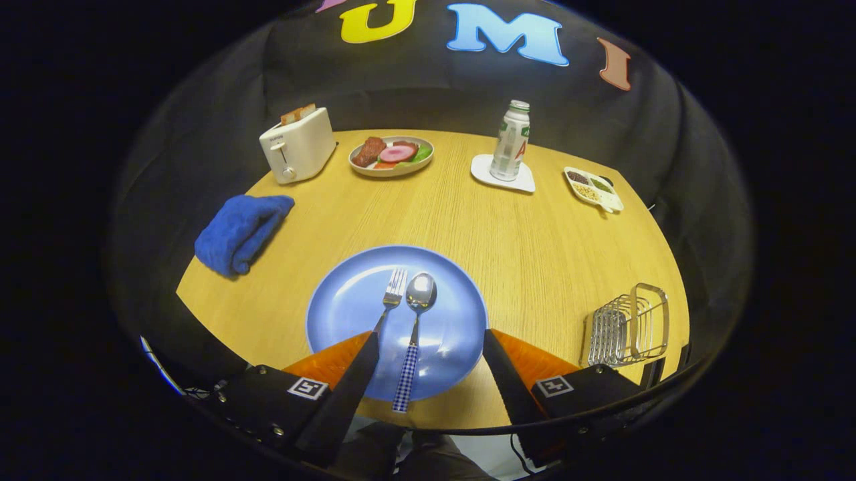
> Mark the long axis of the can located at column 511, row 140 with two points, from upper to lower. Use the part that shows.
column 519, row 100 and column 501, row 180
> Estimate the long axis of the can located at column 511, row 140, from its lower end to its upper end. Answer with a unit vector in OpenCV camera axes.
[-0.01, -0.63, -0.77]
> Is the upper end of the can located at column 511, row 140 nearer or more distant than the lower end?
nearer
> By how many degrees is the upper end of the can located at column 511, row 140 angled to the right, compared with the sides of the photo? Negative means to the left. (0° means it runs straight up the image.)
13
